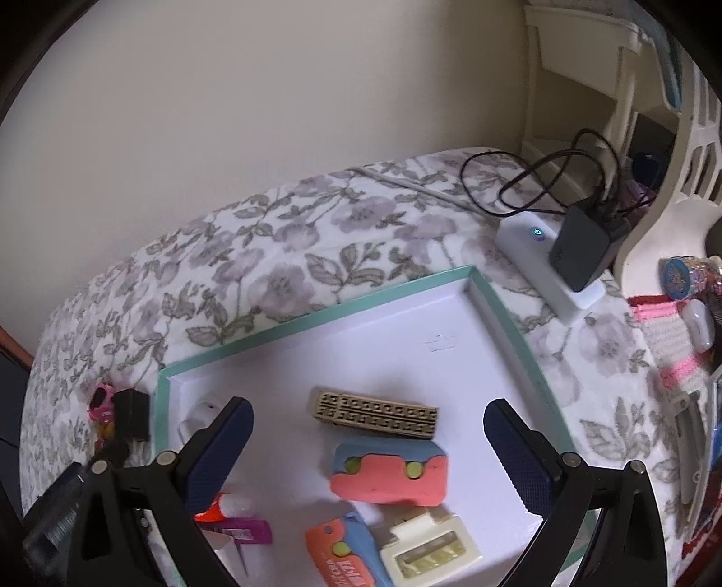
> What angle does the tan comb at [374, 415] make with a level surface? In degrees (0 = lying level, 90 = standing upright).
0 degrees.
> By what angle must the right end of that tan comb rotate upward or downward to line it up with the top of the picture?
Turn it 11 degrees upward.
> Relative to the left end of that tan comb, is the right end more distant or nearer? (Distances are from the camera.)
Nearer.
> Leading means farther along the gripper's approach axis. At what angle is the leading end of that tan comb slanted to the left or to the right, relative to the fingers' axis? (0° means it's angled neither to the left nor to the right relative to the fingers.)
74 degrees to the left.
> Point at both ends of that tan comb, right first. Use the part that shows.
[436, 425] and [312, 402]
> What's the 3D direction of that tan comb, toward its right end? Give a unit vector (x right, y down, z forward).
(0.96, 0.09, -0.28)
